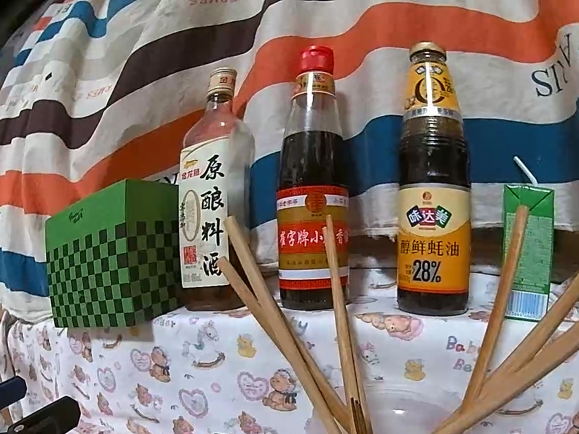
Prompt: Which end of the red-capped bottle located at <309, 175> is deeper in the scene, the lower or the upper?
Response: The upper end

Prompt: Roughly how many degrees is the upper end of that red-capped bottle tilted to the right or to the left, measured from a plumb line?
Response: To the right by 2°

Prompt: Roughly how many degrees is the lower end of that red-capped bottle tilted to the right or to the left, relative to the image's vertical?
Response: To the left by 4°

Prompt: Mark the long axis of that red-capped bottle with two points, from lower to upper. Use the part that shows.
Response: <305, 309> and <321, 46>

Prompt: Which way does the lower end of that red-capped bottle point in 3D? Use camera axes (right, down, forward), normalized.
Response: x=-0.02, y=0.98, z=-0.18

